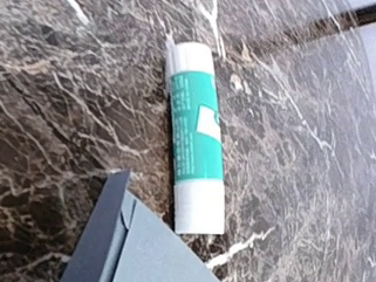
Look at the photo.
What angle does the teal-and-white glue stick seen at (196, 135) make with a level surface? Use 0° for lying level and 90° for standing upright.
1°
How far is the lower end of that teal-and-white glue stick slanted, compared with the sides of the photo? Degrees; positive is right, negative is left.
5
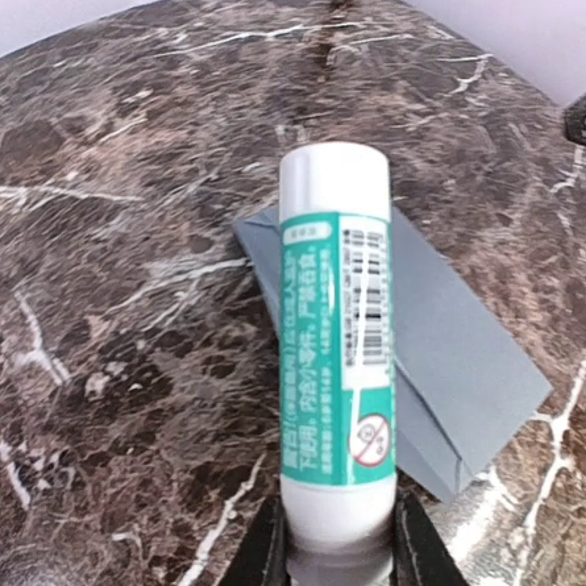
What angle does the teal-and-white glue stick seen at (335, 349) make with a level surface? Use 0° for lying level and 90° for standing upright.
23°
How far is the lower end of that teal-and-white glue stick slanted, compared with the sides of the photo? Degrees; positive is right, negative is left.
2
